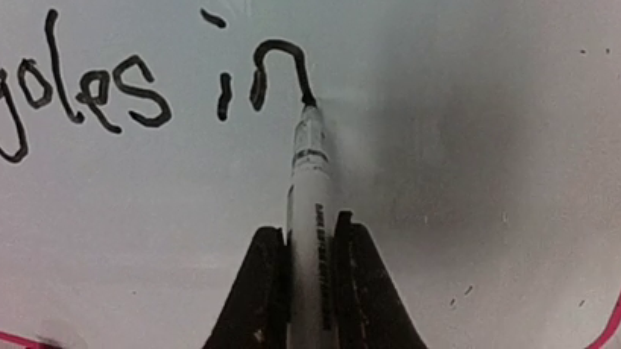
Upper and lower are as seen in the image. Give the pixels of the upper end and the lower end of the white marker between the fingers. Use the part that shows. (310,105) and (312,348)
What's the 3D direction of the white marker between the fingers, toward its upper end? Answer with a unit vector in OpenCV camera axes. (0.00, -0.55, 0.84)
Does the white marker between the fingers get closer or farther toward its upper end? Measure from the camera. Farther
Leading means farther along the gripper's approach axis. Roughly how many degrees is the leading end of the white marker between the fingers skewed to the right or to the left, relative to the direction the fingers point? 0 degrees
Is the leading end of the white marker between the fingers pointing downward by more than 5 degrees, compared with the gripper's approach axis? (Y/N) Y
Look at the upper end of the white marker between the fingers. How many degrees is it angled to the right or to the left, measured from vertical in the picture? 1 degree to the left
